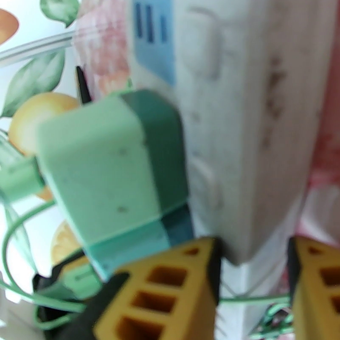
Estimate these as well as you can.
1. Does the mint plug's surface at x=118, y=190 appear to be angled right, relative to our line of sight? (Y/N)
Y
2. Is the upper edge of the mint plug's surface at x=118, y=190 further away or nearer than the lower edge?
Nearer.
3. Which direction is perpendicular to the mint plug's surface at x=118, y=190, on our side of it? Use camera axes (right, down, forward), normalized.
[0.42, 0.53, -0.74]
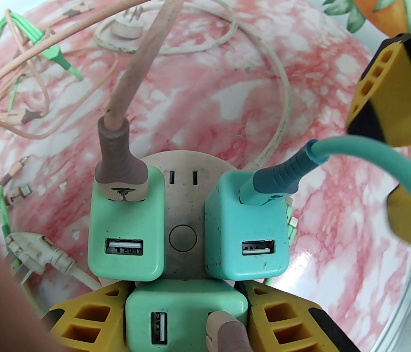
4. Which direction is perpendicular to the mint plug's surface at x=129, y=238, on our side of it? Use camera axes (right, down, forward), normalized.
[0.15, -0.36, -0.92]
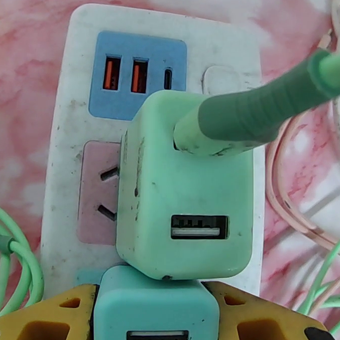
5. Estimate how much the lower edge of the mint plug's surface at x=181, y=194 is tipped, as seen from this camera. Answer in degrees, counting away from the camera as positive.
-3
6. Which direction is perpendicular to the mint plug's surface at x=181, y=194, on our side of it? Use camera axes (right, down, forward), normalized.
[0.22, -0.12, -0.97]
